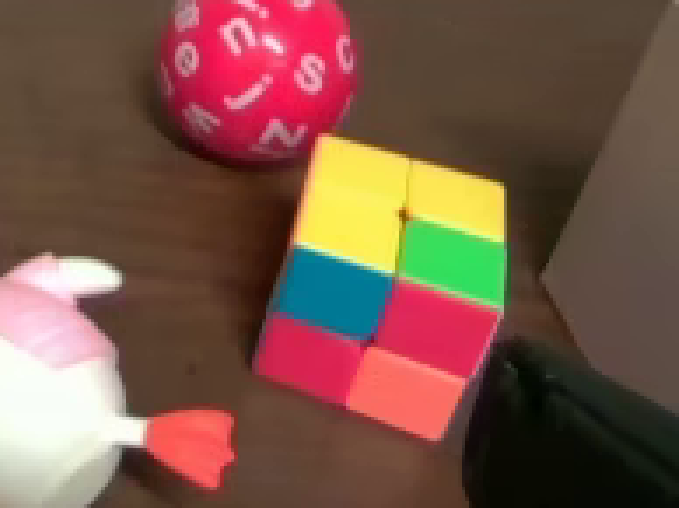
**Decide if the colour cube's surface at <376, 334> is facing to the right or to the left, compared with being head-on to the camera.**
left

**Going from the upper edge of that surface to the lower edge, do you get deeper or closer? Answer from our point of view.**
deeper

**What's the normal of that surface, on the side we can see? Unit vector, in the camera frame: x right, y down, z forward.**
[-0.13, 0.64, -0.76]

